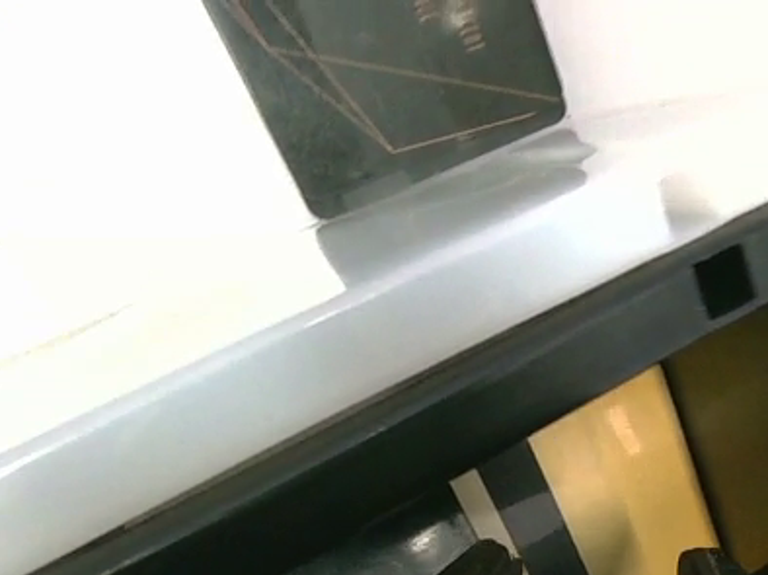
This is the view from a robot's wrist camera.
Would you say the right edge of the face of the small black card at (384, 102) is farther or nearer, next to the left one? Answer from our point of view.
Farther.
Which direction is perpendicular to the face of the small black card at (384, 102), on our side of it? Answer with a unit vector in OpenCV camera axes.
[0.18, 0.09, -0.98]
